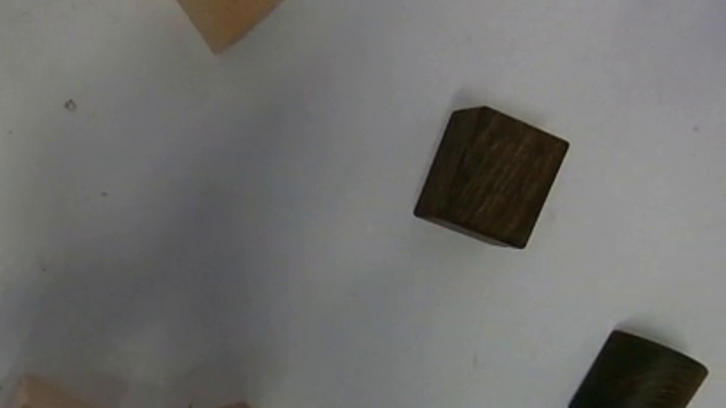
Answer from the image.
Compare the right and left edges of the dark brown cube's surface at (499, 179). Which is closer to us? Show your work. Normal (right, down, forward): x=0.42, y=0.05, z=-0.91
Result: left
